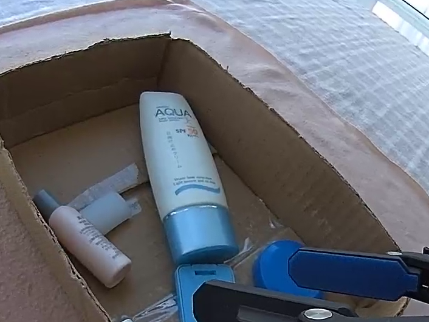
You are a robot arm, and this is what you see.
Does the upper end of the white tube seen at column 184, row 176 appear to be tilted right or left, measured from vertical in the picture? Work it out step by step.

Ends: upper column 159, row 87; lower column 209, row 266
Result: Left.

